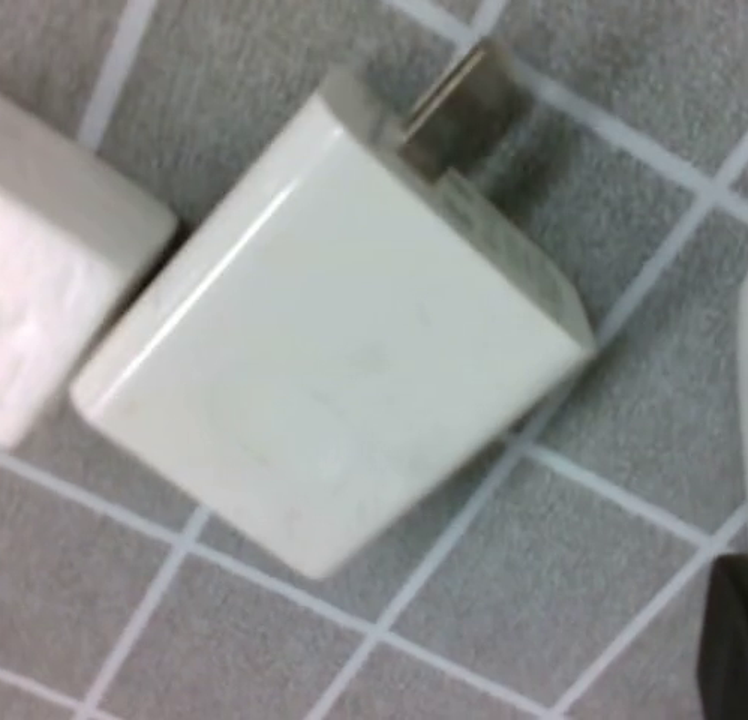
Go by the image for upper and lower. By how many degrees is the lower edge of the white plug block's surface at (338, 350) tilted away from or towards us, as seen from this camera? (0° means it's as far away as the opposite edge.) Away by 26 deg.
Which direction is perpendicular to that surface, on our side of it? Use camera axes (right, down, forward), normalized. x=-0.08, y=0.44, z=-0.89
